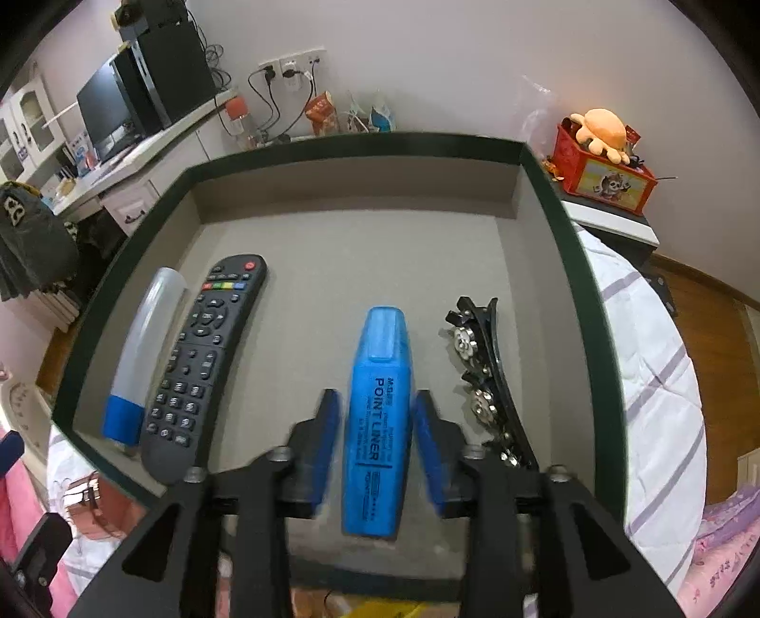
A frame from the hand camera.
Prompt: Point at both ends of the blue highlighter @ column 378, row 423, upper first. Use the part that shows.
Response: column 387, row 306 and column 368, row 539

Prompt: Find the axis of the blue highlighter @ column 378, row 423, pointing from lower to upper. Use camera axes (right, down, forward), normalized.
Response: x=0.08, y=-0.87, z=0.49

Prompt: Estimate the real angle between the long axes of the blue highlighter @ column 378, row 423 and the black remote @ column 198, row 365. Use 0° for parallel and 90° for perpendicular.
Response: 7°.

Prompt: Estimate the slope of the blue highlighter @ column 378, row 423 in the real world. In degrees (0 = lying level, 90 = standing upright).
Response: 4°.

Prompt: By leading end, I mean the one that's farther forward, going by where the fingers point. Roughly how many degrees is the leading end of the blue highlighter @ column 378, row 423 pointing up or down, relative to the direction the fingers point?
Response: Up by 49°.

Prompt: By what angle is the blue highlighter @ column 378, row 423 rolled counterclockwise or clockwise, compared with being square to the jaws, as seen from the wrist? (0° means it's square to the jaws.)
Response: Clockwise by 6°.

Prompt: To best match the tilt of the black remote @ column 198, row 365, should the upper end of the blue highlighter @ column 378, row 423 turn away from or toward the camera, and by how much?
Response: Turn it away from the camera by 6°.

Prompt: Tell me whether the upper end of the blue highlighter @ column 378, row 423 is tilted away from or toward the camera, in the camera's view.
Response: Away from the camera.

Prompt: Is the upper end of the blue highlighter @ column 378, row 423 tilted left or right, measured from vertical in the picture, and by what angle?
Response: Right by 5°.

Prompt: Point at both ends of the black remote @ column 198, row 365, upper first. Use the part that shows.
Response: column 250, row 250 and column 164, row 485

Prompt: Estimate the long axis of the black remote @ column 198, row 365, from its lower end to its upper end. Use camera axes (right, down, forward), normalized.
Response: x=0.12, y=-0.81, z=0.57

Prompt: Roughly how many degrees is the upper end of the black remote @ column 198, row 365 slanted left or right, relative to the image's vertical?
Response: Right by 20°.

